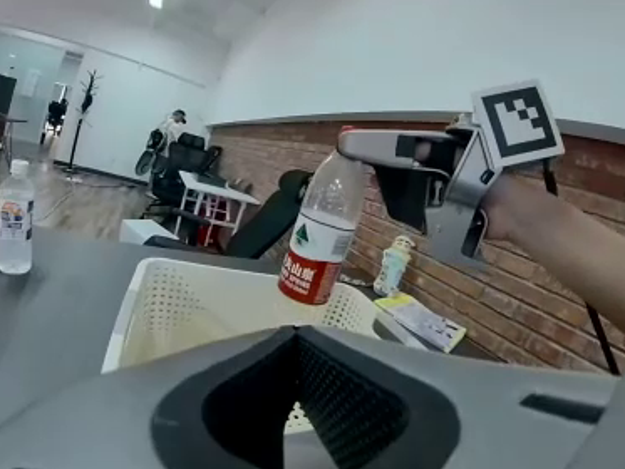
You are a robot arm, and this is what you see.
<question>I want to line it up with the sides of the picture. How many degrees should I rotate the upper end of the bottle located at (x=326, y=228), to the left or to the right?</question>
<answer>Turn it left by 17 degrees</answer>
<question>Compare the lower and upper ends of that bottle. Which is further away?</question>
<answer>Lower</answer>
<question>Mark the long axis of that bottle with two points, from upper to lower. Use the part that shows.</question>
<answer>(x=348, y=155) and (x=302, y=302)</answer>
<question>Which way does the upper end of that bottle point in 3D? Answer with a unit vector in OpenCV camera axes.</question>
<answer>[0.29, -0.93, -0.21]</answer>
